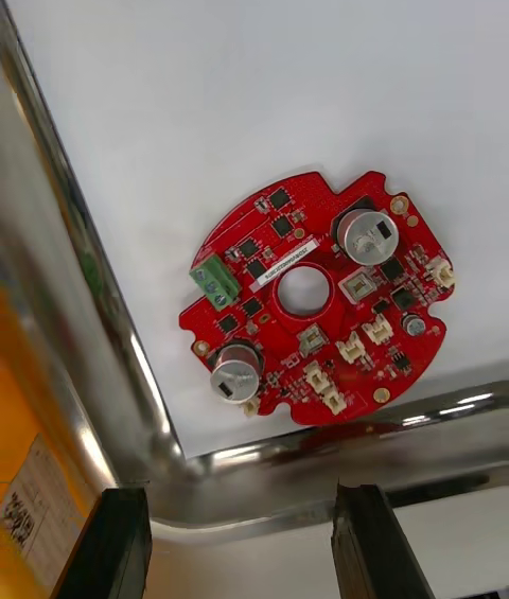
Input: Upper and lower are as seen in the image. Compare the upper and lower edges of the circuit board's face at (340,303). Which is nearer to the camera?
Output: upper
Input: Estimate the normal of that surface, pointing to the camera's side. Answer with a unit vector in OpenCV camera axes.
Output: (-0.03, 0.27, -0.96)
